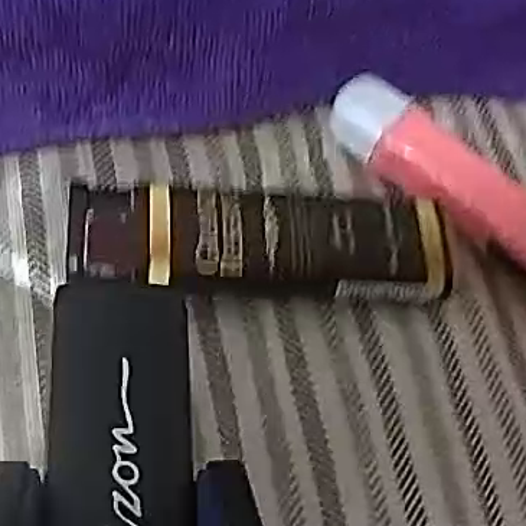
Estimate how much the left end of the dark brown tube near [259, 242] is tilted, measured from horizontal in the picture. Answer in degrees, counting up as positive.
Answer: 4
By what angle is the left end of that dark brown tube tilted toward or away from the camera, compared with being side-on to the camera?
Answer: 11° toward
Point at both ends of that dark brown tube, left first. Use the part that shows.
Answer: [65, 229] and [453, 256]
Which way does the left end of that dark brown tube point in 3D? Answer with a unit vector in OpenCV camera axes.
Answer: [-0.98, -0.07, -0.19]
